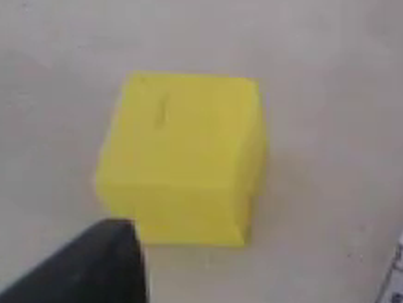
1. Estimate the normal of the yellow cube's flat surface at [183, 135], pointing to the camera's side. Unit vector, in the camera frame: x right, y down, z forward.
x=-0.20, y=-0.52, z=-0.83
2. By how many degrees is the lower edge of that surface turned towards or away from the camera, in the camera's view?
33° towards.
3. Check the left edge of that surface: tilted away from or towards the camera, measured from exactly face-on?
Away.
